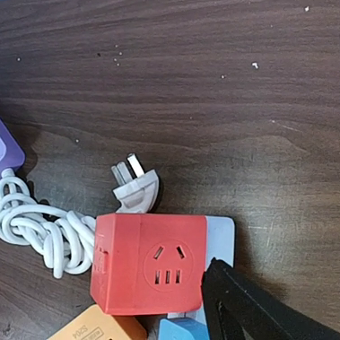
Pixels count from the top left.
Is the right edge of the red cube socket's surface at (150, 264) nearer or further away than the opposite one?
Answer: Further away.
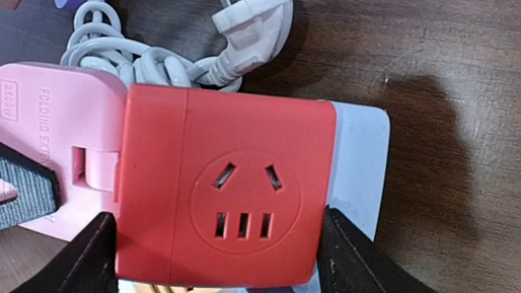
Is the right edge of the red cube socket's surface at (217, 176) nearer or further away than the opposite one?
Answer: Further away.
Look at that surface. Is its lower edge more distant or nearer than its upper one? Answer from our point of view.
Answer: More distant.
